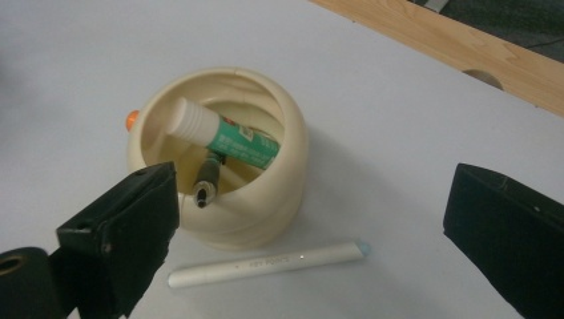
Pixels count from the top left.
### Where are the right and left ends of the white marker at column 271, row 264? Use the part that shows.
column 369, row 249 and column 168, row 280

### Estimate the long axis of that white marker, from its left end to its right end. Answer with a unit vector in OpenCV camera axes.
x=0.99, y=-0.14, z=0.04

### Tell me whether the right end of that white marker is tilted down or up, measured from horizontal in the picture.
up

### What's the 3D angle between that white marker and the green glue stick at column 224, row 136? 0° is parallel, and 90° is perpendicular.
47°

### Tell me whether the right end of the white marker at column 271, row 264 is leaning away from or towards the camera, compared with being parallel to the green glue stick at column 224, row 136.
towards

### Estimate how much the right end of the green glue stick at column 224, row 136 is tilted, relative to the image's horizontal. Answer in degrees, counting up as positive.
-23

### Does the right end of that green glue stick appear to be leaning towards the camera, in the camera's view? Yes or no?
no

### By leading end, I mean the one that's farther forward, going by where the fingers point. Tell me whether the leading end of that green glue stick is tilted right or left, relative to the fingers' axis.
right

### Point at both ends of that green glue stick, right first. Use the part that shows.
column 274, row 158 and column 170, row 113

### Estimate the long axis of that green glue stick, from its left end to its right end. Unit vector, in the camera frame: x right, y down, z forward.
x=0.71, y=0.31, z=0.64

